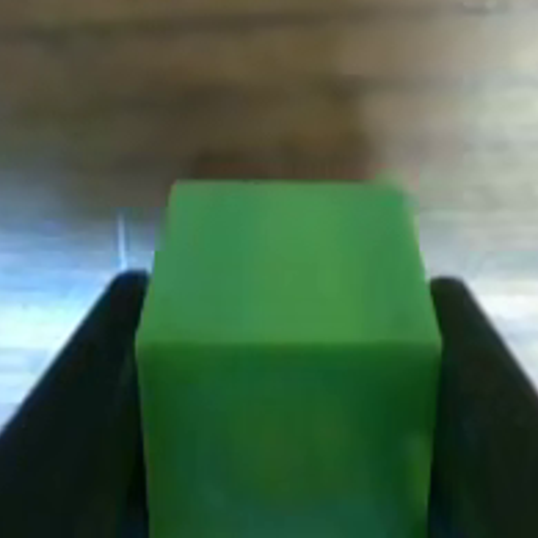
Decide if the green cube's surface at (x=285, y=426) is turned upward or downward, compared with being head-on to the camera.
downward
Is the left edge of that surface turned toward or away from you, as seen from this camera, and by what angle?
2 degrees toward me
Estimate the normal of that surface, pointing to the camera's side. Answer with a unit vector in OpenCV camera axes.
x=0.01, y=0.45, z=-0.89
